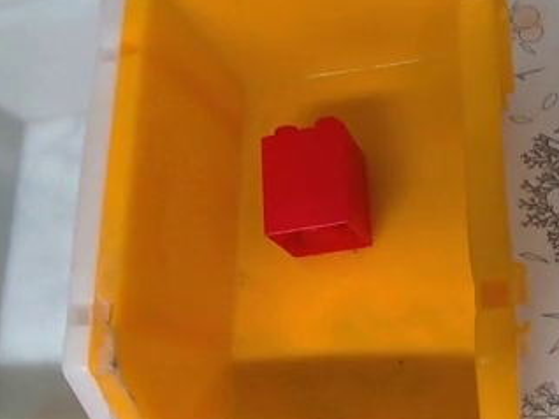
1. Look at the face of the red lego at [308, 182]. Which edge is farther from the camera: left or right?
Left.
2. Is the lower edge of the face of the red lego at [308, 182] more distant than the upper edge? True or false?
False.
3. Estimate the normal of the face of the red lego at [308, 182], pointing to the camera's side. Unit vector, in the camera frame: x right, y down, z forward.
[-0.33, -0.35, -0.88]
